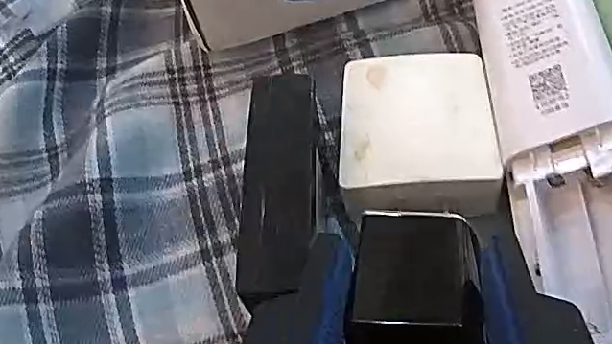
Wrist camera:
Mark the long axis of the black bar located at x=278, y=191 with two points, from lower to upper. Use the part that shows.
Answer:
x=273, y=309 and x=286, y=72
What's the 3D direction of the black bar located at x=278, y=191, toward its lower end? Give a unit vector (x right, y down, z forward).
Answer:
(-0.03, 0.83, -0.55)
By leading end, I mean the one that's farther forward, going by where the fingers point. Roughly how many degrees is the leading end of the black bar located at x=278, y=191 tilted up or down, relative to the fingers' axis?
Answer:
34° up
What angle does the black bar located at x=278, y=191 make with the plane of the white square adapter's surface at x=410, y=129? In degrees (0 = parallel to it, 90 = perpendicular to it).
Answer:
0°
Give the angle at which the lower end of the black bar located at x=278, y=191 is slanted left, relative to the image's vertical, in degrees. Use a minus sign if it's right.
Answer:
3
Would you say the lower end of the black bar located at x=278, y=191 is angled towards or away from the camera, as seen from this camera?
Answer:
towards the camera
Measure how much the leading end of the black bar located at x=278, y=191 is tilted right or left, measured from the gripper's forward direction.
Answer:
6° left
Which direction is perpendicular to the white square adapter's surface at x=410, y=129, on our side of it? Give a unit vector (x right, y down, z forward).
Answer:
(-0.19, -0.54, -0.82)
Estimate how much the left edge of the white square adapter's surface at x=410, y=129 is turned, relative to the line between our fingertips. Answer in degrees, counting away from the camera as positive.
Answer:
3
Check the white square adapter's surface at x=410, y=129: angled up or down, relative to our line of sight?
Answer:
up
